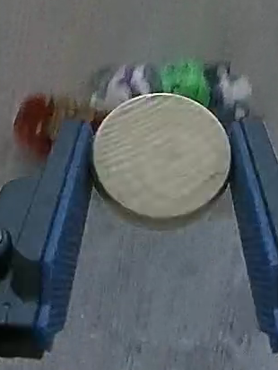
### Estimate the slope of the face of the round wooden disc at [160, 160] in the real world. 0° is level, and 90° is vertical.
9 deg

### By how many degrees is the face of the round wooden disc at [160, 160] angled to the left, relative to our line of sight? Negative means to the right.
1

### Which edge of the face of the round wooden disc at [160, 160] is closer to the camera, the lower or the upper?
the lower edge

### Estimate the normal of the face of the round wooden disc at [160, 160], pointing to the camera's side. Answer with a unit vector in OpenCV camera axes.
(-0.05, -0.35, -0.94)

